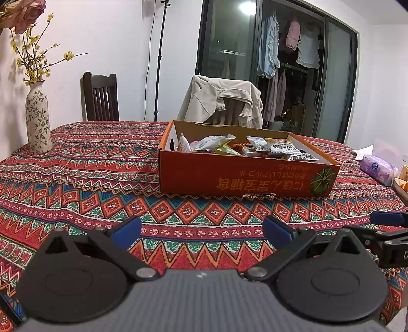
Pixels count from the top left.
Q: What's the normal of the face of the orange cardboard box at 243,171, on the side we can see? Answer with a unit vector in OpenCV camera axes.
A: [0.07, 0.48, -0.87]
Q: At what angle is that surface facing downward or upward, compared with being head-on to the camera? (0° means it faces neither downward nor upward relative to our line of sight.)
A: down by 32 degrees
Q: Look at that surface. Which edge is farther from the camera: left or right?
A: right
